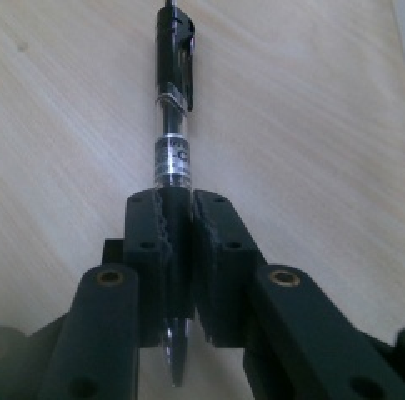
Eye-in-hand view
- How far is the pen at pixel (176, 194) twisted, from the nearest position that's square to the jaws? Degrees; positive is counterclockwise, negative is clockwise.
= 0
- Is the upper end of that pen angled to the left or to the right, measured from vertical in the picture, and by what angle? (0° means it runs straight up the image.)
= 2 degrees to the left.
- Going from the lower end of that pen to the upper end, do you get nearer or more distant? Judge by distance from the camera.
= More distant.
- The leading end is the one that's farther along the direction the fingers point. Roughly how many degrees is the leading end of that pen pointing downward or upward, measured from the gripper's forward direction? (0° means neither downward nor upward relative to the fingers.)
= 49 degrees upward.
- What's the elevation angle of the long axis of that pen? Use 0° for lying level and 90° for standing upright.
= 3 degrees.
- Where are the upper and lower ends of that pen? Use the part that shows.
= (169, 0) and (182, 385)
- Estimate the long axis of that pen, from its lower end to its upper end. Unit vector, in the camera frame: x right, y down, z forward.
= (-0.06, -0.92, 0.39)
